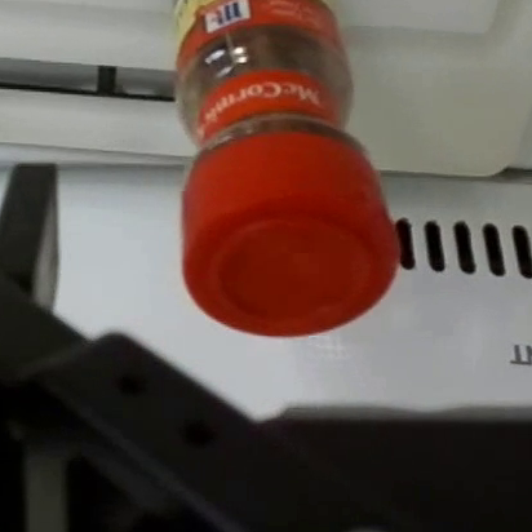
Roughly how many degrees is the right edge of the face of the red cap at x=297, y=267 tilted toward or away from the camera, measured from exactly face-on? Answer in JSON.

{"direction": "away", "degrees": 8}

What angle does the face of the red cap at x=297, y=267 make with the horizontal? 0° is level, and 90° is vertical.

1°

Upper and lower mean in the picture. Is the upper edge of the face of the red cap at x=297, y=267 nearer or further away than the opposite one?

Nearer

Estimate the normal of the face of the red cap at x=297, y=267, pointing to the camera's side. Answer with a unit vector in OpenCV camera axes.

[0.07, 0.71, -0.70]

